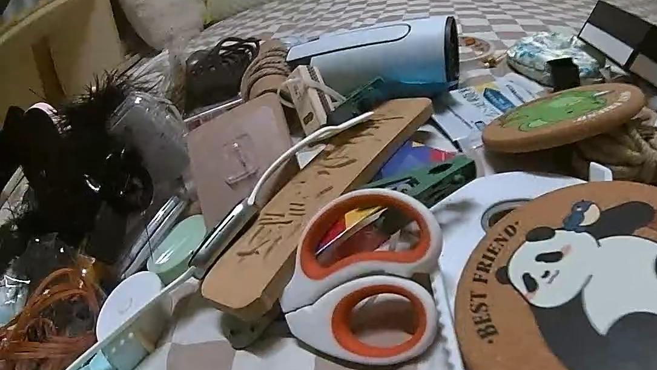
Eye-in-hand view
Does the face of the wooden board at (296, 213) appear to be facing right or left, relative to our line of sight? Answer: left
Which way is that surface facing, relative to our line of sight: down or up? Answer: up
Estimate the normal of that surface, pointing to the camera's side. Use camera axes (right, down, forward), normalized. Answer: [-0.37, -0.80, -0.48]
